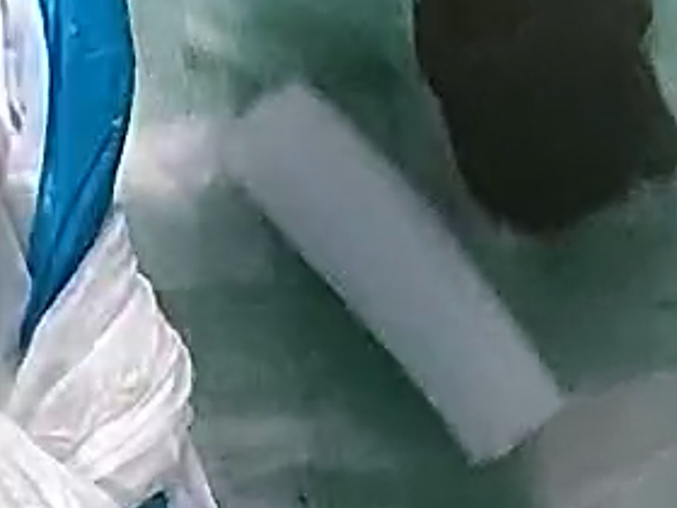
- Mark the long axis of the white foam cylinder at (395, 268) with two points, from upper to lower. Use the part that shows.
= (252, 101) and (533, 438)
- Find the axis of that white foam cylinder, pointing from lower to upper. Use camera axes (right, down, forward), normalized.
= x=-0.62, y=-0.75, z=0.23
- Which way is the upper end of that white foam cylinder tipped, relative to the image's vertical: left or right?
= Left
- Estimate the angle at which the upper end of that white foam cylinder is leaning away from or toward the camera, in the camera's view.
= Away from the camera by 12 degrees
